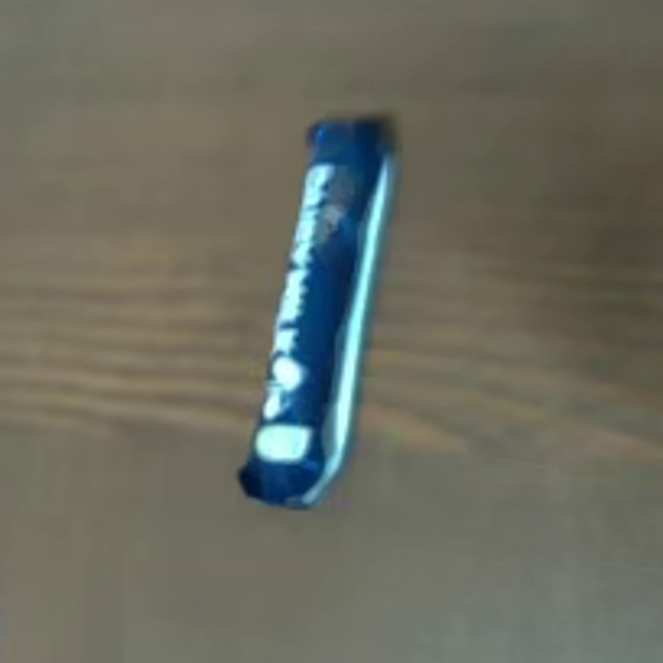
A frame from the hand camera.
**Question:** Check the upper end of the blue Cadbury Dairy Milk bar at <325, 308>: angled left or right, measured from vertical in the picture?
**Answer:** right

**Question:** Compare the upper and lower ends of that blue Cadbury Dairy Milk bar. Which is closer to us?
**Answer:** the lower end

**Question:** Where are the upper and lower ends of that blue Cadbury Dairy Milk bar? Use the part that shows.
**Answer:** <357, 116> and <292, 506>

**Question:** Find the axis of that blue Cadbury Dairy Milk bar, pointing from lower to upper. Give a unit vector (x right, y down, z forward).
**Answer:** (0.15, -0.96, 0.25)

